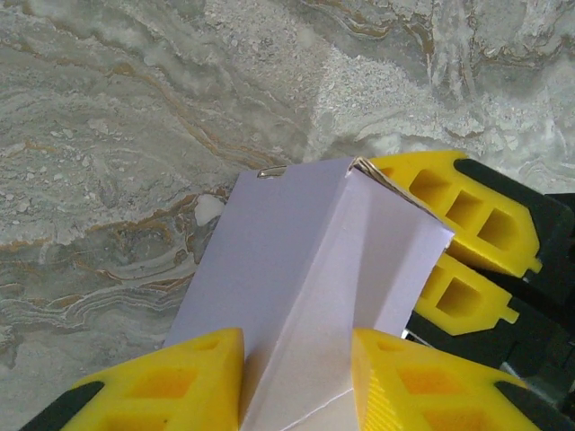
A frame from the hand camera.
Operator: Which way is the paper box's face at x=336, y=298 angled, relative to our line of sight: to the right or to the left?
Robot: To the right.
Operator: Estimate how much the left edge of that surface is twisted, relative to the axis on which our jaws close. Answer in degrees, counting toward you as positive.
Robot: 20
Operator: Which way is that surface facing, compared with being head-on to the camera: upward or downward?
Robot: Downward.
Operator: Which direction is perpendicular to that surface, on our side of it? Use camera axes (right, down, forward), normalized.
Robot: x=0.31, y=0.07, z=-0.95
